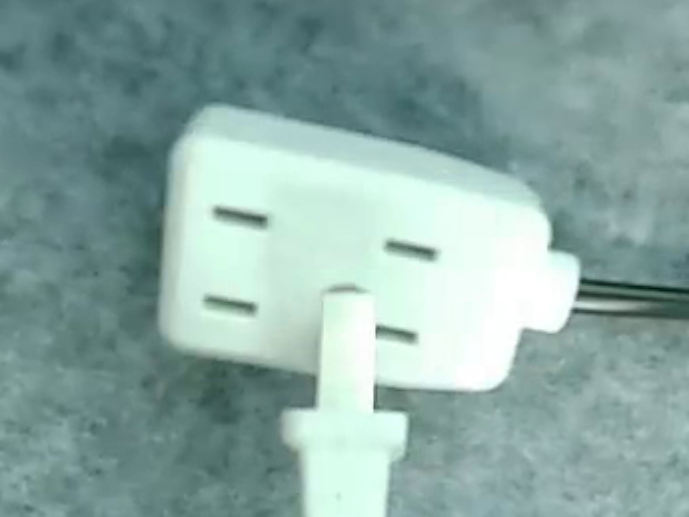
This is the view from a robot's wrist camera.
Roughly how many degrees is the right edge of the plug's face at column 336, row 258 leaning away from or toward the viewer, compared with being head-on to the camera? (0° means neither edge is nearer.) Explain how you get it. Normal (right, down, forward): x=-0.01, y=0.33, z=-0.94
Result: 1° toward the viewer
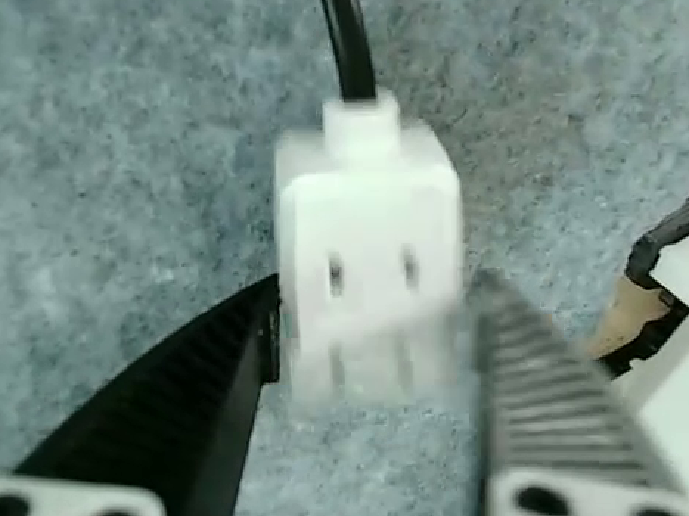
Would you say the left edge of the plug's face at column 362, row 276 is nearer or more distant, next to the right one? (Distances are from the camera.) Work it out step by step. Normal (right, down, forward): x=0.10, y=0.38, z=-0.92
Result: nearer
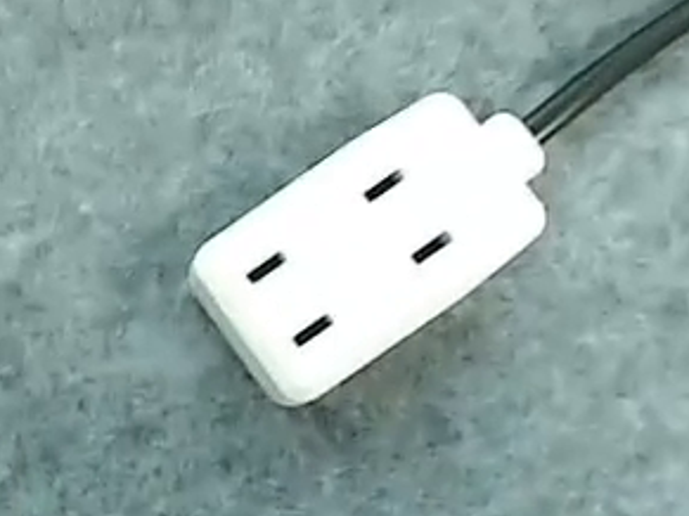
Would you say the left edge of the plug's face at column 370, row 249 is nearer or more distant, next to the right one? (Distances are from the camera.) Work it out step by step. Normal (right, down, forward): x=0.14, y=-0.16, z=-0.98
Result: nearer
